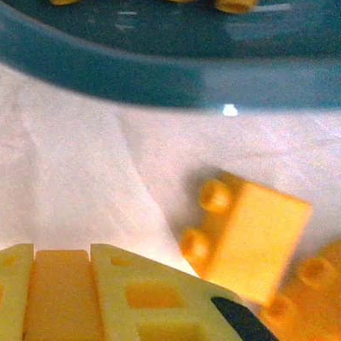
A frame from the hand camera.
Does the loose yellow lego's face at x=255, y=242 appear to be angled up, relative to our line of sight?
no
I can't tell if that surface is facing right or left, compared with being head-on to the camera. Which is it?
right
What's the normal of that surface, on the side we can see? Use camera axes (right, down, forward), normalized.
(0.28, 0.19, -0.94)
